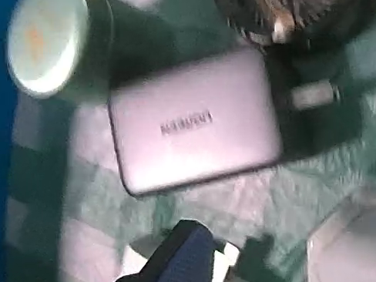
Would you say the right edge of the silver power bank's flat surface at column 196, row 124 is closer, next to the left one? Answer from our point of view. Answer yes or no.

Yes.

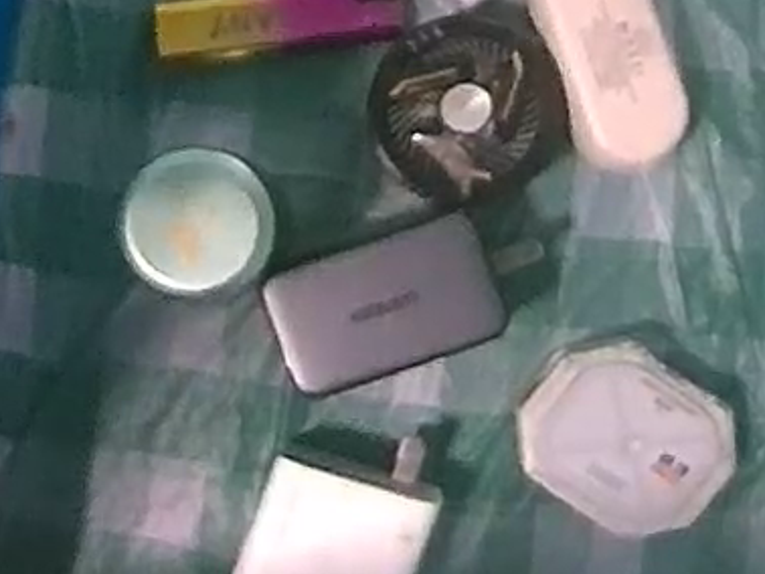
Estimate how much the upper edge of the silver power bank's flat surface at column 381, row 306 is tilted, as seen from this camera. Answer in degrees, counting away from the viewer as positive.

-5

